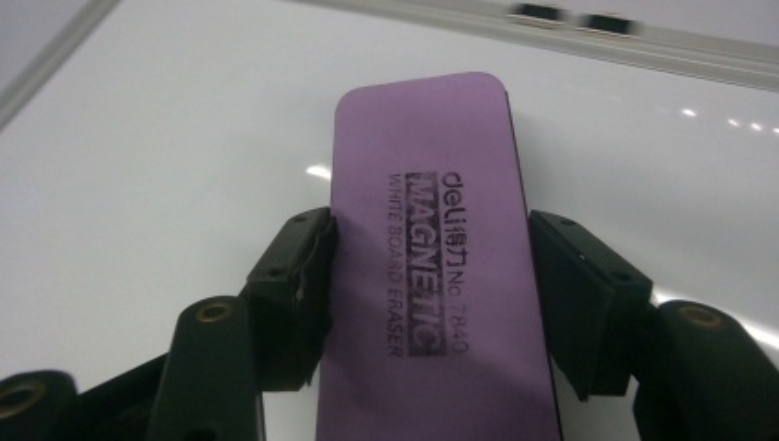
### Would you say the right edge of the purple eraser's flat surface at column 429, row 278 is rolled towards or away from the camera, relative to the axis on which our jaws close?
Towards the camera.

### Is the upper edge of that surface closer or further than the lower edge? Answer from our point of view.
Further.

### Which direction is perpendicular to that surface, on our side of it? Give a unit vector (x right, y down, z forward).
(-0.16, -0.34, -0.93)

